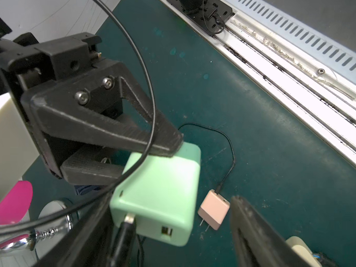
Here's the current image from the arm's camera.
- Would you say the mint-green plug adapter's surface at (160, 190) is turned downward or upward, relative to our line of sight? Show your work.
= Normal (right, down, forward): x=0.17, y=-0.59, z=-0.79
Result: Up.
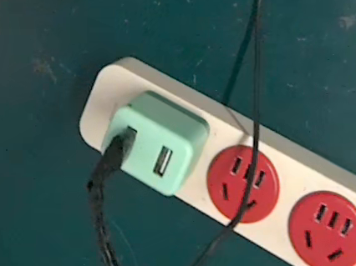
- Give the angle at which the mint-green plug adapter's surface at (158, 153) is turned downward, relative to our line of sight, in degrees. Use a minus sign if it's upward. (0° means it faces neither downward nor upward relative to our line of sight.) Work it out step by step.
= Normal (right, down, forward): x=-0.14, y=0.23, z=-0.96
Result: 15
